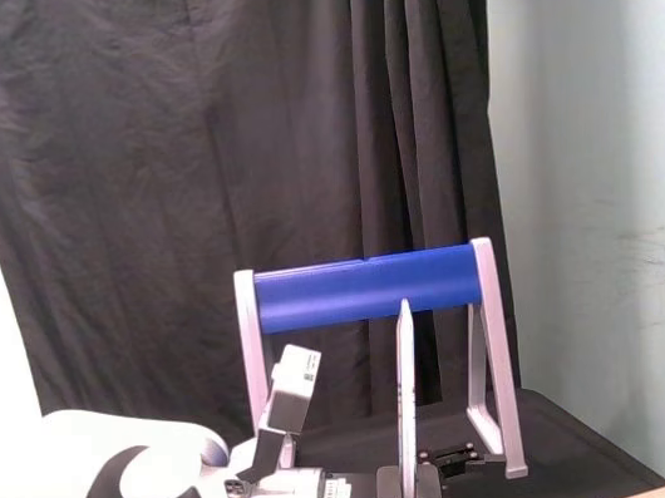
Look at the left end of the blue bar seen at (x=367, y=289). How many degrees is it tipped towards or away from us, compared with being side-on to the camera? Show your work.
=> Ends: left (x=257, y=308); right (x=477, y=270)
Axis, right to left (right, down, forward): (-0.99, 0.17, -0.02)
Result: 5 deg towards us
